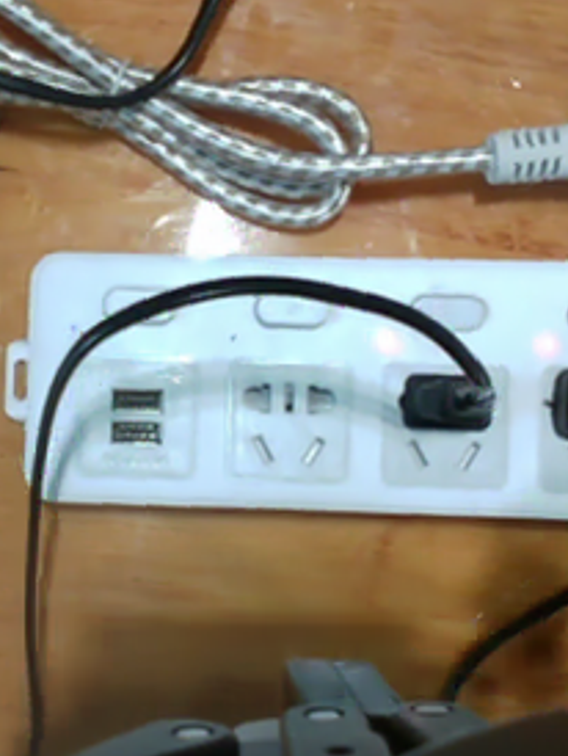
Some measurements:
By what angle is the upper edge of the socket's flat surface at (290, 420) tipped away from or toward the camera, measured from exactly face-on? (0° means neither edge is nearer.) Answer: Toward by 3°.
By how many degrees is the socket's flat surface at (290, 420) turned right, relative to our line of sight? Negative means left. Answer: 5
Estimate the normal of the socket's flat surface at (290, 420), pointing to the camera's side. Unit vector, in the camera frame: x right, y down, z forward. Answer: (0.08, 0.01, -1.00)
